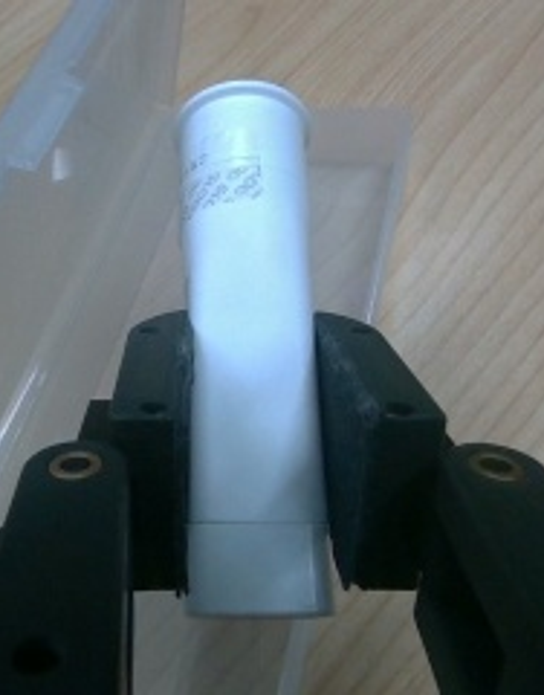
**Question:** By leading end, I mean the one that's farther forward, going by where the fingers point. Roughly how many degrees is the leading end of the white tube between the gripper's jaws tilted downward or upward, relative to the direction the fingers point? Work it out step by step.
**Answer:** Ends: upper (241, 81); lower (269, 616)
Axis, lower to upper (right, down, forward): (-0.06, -0.94, 0.35)
Fingers: (-0.12, -0.30, 0.95)
Result: 52 degrees up

